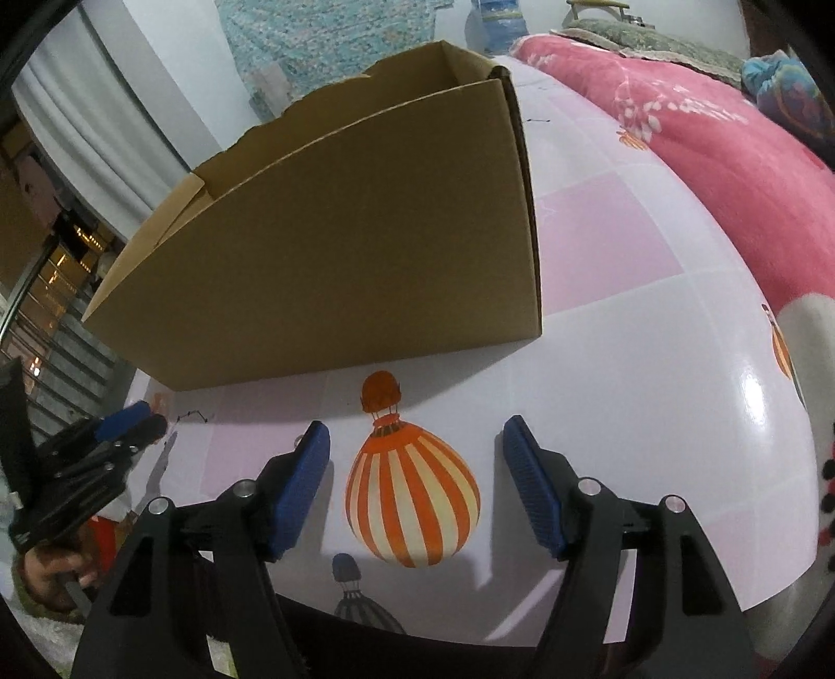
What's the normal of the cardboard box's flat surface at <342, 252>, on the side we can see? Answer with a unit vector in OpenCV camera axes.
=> [0.00, 0.85, -0.52]
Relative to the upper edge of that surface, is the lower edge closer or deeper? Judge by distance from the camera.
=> Deeper
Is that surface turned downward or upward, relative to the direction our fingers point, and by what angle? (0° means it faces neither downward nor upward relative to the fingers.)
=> Down by 45°
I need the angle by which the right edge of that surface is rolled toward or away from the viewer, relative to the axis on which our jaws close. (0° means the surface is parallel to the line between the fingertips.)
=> 0°
